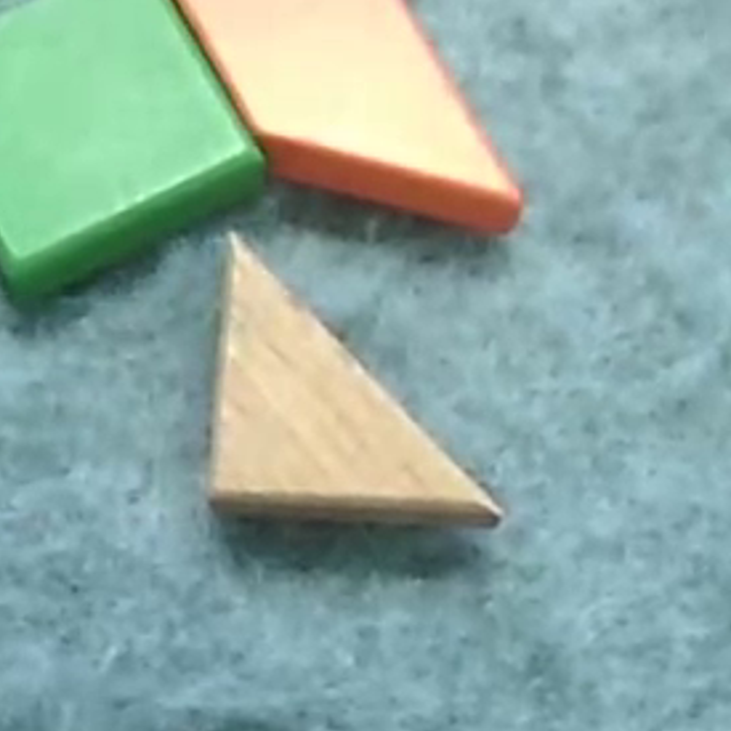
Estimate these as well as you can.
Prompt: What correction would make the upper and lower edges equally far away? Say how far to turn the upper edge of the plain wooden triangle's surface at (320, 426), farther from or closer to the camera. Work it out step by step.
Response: Normal (right, down, forward): (0.06, -0.41, -0.91)
Result: turn it closer to the camera by 21 deg

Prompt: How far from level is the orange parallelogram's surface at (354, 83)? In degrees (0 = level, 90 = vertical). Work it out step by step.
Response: Normal (right, down, forward): (0.07, -0.41, -0.91)
Up: (0.07, -0.38, -0.92)
Result: 2 deg

